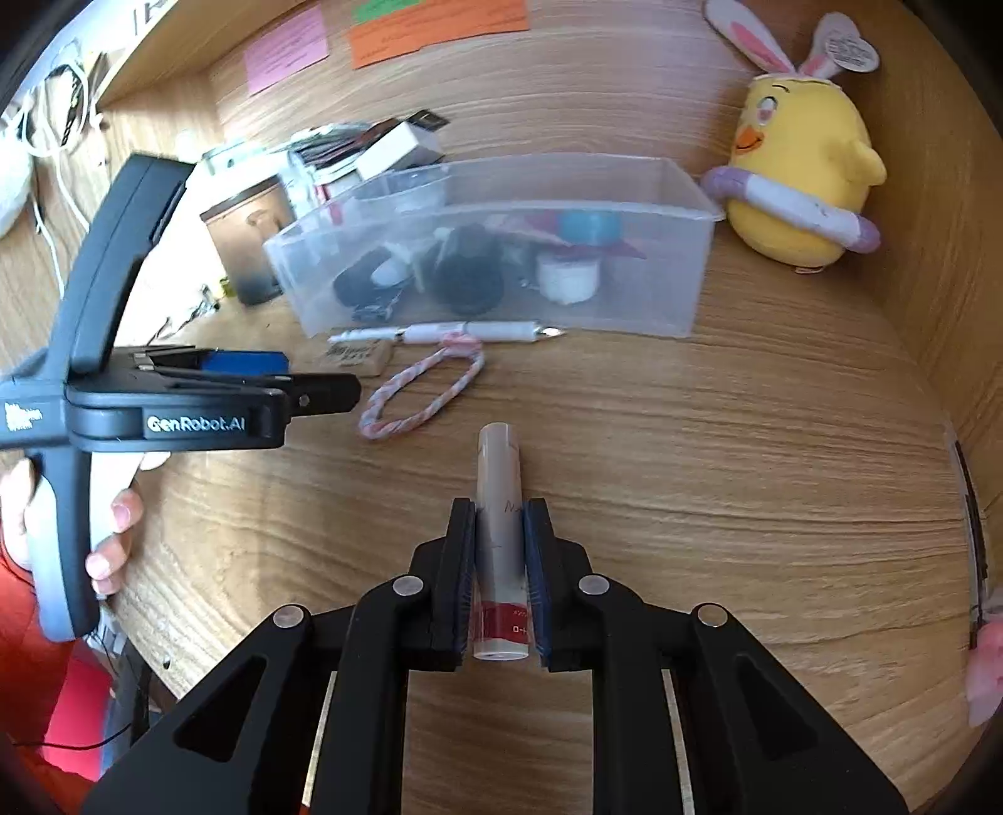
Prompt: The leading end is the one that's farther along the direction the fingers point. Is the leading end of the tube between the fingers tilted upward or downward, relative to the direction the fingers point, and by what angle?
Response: 31 degrees up

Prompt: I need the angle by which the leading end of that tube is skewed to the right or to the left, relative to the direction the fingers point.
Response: 2 degrees left

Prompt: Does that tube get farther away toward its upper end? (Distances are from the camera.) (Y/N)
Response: Y

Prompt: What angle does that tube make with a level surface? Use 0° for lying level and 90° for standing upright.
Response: 1 degree

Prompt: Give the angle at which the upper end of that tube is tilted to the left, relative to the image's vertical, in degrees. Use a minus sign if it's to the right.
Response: 2

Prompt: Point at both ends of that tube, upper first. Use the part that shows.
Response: x=495, y=422 and x=504, y=661

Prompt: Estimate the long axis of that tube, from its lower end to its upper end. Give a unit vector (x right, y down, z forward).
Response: (-0.04, -0.70, 0.72)

